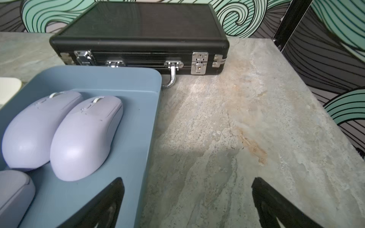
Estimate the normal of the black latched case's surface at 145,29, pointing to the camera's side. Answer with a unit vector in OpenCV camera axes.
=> x=0.02, y=-0.61, z=-0.79
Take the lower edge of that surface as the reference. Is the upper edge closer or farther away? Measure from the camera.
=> farther away
